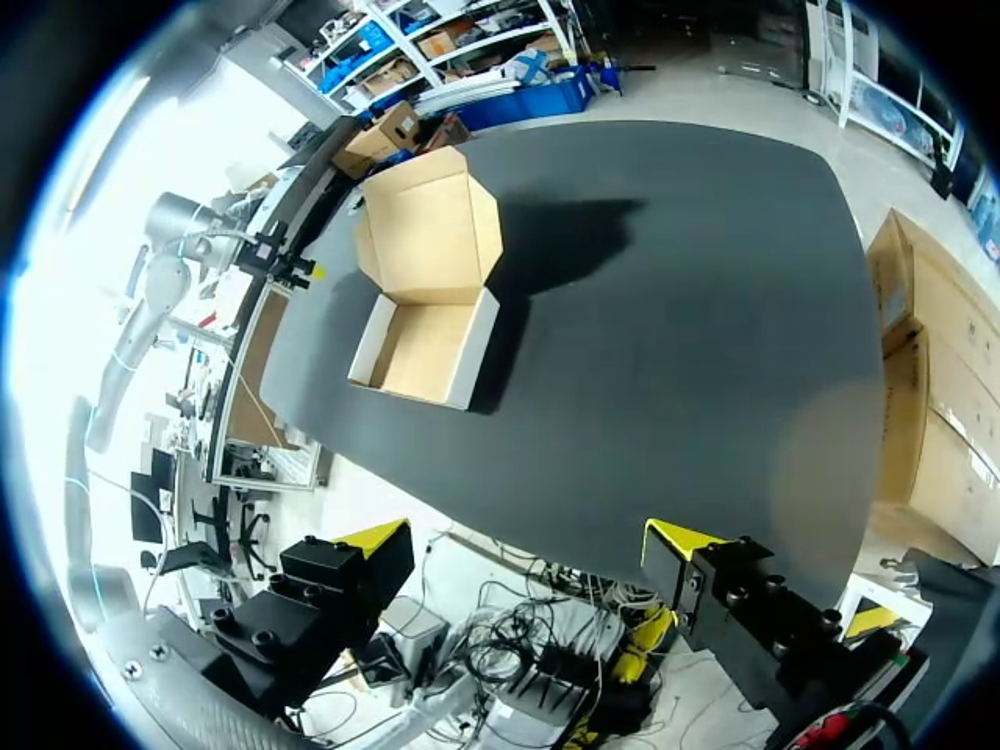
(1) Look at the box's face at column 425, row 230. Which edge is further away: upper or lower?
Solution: lower
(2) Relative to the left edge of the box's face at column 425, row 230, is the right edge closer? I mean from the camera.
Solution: yes
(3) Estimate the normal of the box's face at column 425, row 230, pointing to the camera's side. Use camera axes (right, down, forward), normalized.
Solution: x=-0.47, y=0.47, z=-0.75
